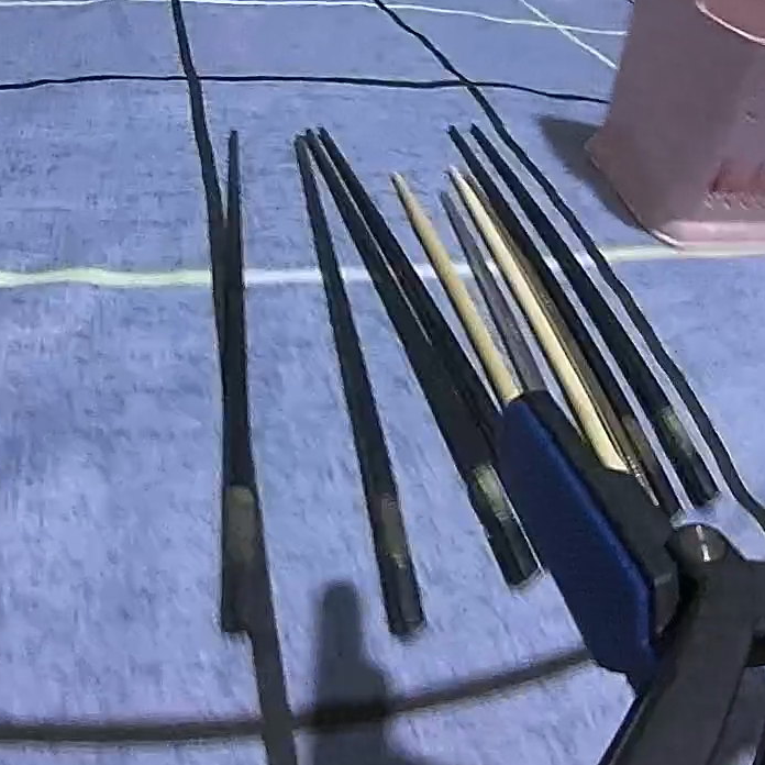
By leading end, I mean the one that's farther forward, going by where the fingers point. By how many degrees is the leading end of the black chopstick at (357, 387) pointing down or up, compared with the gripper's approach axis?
21 degrees up
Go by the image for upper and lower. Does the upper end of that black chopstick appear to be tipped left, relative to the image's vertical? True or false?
true
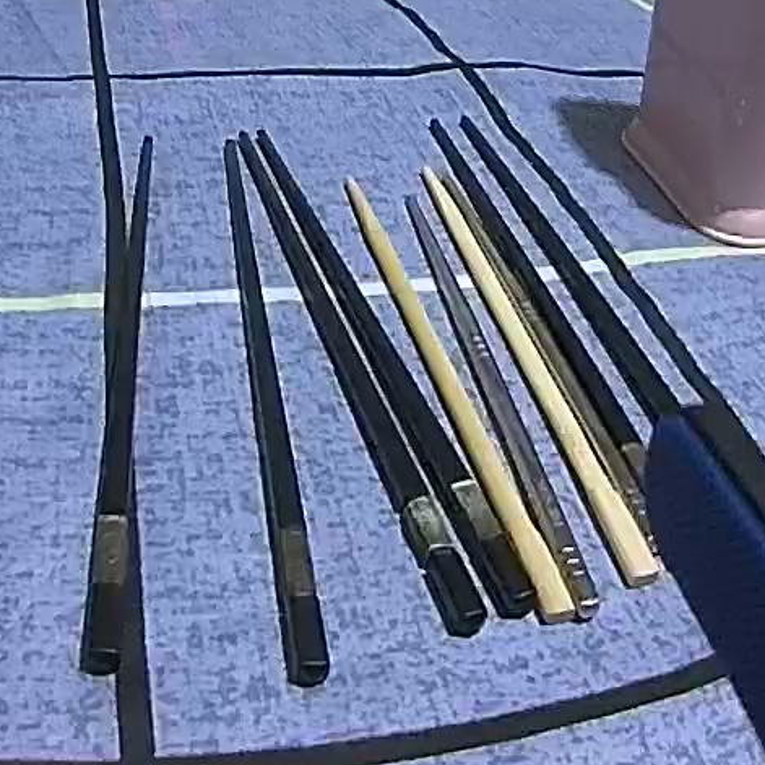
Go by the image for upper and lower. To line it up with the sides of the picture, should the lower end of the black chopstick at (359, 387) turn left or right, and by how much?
turn it 25 degrees left
